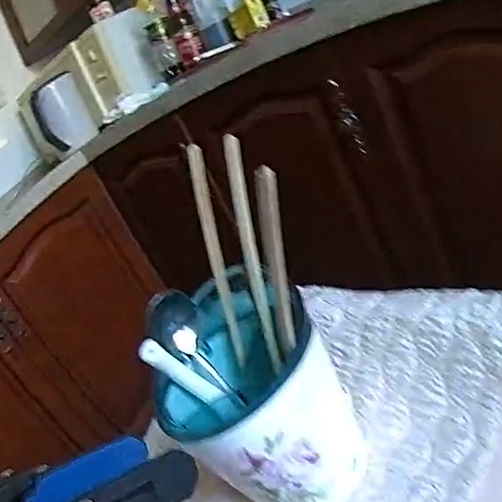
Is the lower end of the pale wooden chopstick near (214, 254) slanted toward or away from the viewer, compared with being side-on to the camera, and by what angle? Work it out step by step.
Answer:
Ends: lower (243, 365); upper (193, 143)
Axis, upper to lower (right, down, forward): [0.24, 0.97, 0.09]
Result: away by 4 deg
